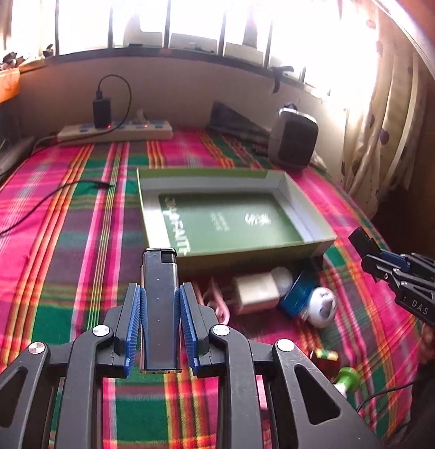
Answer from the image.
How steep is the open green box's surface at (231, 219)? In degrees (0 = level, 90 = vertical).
1 degree
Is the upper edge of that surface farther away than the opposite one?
yes
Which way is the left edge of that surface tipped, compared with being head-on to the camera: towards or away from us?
towards us
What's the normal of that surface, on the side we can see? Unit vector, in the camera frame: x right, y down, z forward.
[0.25, -0.71, -0.66]
